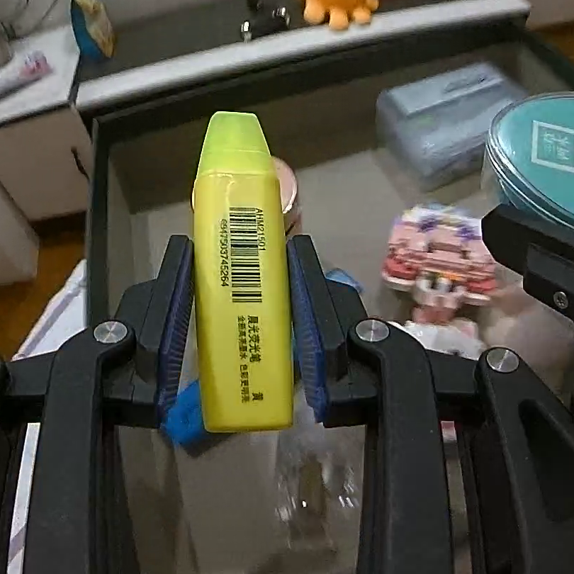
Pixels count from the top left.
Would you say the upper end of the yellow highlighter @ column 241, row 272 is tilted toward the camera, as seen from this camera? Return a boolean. false
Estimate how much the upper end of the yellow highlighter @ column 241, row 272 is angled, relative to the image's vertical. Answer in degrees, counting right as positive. -3
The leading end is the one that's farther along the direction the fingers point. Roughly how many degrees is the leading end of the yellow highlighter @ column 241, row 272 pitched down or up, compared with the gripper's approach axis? 38 degrees up
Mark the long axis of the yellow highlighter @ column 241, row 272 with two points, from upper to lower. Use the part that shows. column 232, row 111 and column 249, row 431
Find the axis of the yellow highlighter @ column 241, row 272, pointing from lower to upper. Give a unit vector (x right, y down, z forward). (-0.10, -0.95, 0.28)
